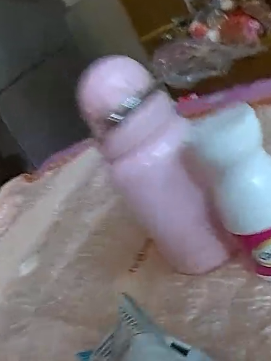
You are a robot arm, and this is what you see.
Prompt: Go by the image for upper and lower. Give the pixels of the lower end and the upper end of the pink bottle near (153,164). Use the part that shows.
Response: (208,272) and (104,56)

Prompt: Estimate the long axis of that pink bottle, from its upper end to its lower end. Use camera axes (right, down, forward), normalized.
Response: x=0.47, y=0.84, z=0.27

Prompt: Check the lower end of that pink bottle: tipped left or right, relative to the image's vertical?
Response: right

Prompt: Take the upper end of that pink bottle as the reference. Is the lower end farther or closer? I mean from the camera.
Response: farther

